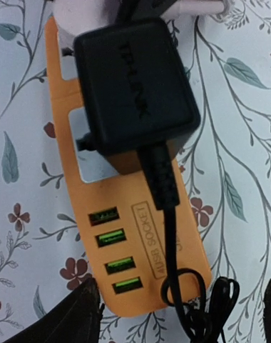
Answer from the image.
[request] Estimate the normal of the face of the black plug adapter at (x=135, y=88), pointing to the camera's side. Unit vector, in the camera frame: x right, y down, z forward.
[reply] (-0.05, -0.09, -0.99)
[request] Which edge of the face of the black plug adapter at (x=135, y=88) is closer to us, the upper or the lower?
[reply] the lower edge
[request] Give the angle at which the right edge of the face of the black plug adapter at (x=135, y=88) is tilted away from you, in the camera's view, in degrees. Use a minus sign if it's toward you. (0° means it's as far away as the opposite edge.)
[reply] -3
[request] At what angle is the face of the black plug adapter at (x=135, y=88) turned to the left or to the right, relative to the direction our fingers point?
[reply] to the right by 10°
